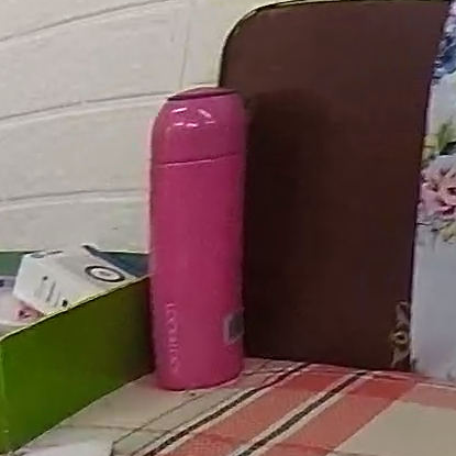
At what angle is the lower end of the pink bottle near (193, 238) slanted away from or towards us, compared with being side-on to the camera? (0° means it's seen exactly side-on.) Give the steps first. Ends: lower (198, 389); upper (200, 87)
Axis, upper to lower (right, down, forward): (0.05, 0.98, 0.17)
Result: away by 11 degrees
